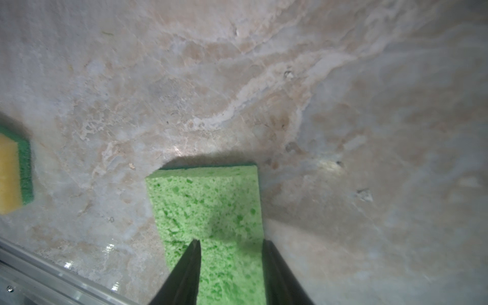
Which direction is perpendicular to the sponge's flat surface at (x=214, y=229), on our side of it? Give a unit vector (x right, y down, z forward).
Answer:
[-0.14, 0.28, -0.95]
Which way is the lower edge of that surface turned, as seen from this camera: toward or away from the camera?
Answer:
Away from the camera
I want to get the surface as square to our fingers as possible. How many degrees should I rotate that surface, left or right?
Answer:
Turn it 13° right
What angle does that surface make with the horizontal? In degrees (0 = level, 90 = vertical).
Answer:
2°
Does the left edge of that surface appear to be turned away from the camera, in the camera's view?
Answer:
Yes
